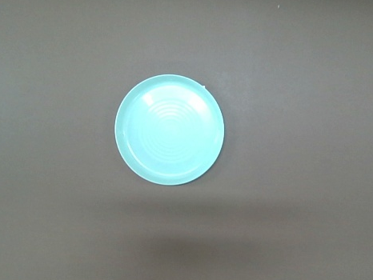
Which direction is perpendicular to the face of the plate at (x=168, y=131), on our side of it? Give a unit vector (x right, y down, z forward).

x=-0.08, y=0.01, z=-1.00

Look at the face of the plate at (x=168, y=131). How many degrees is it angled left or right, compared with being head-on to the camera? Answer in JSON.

{"direction": "left", "degrees": 8}

